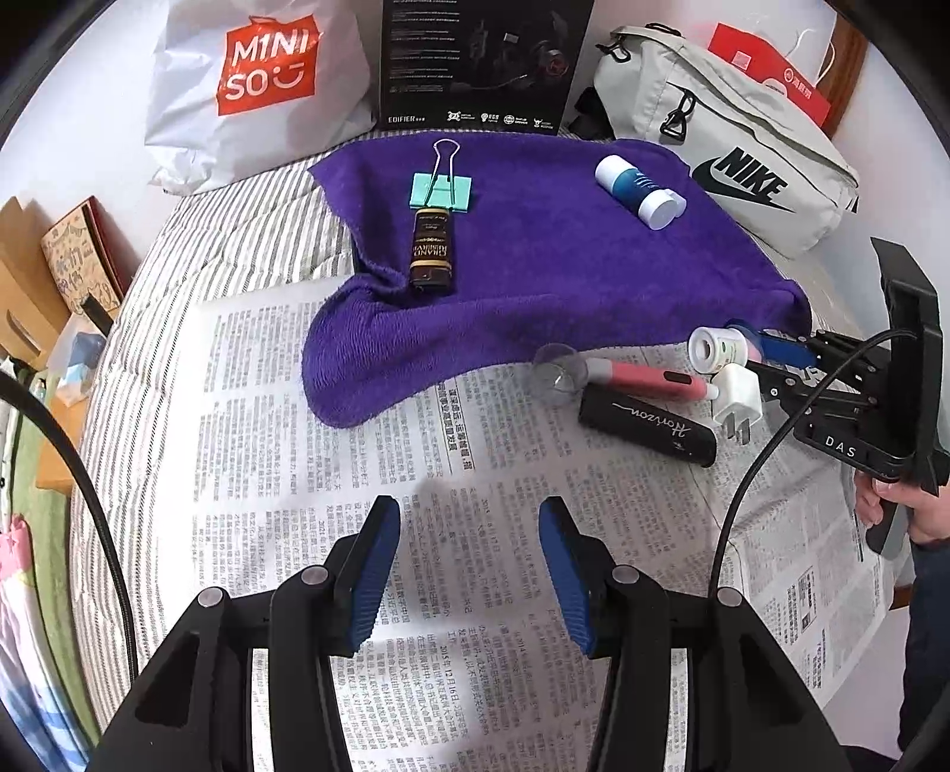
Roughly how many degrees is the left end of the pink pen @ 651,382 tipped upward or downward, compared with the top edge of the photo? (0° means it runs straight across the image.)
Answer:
Up by 11 deg
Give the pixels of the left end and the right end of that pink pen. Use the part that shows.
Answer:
583,369 and 717,396
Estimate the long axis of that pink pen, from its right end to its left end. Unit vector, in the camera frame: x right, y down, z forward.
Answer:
x=-0.99, y=-0.14, z=-0.04
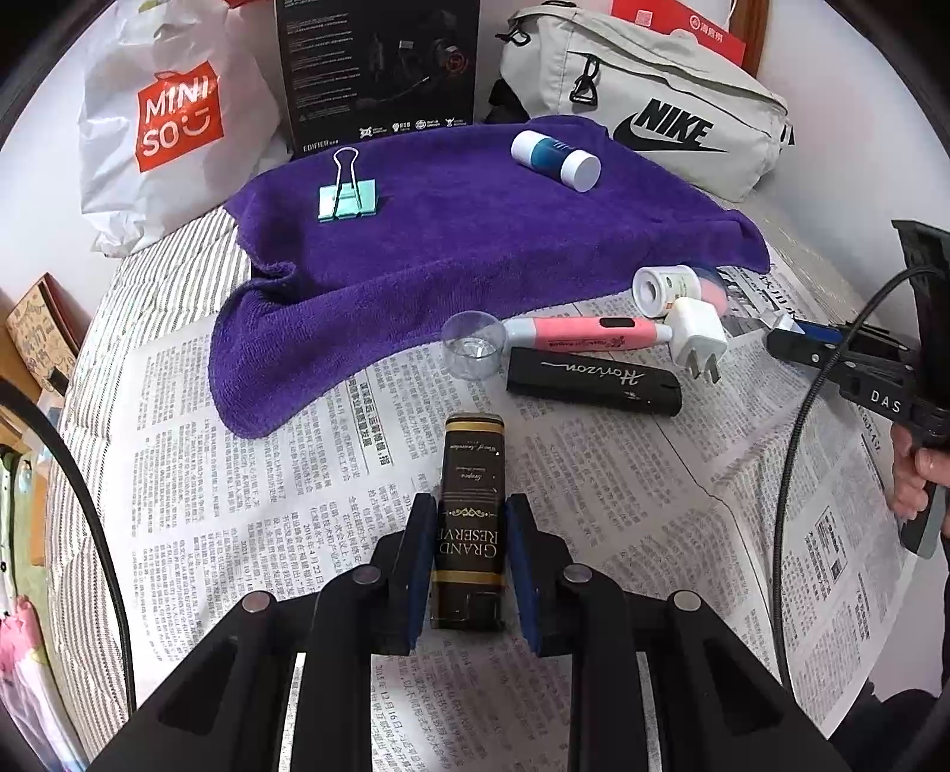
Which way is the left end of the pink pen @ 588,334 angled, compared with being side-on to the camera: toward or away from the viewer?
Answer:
Toward
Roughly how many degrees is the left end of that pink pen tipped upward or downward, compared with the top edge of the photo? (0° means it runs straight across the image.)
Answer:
0 deg
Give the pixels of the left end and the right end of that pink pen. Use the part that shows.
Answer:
504,336 and 671,335
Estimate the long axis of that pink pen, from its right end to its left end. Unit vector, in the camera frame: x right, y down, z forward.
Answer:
x=-0.99, y=0.06, z=-0.09
